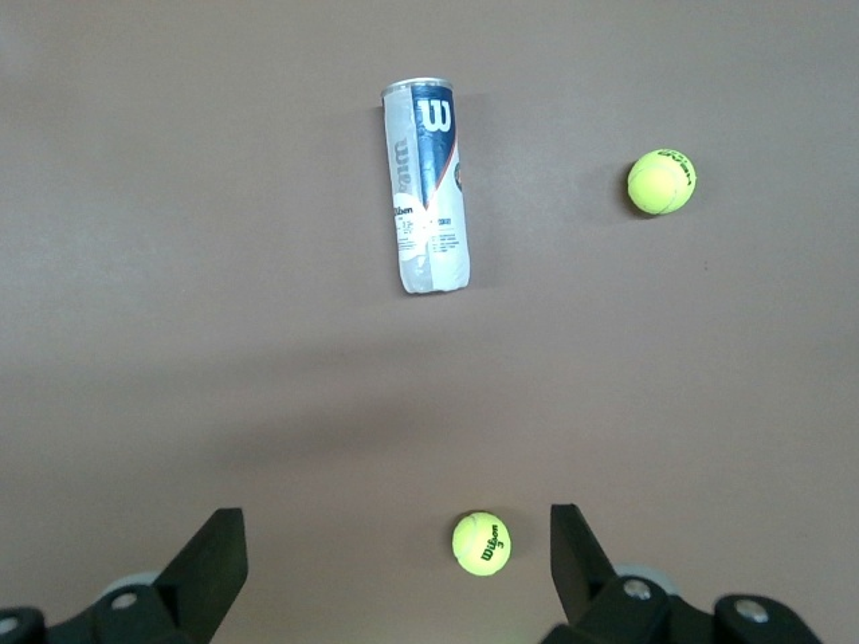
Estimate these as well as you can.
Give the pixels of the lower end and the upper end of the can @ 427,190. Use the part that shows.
435,292 and 418,78

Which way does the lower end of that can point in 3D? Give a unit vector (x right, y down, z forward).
x=0.08, y=0.99, z=0.15

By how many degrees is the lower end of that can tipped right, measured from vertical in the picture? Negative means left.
4

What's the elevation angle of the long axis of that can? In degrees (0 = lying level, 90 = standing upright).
1°

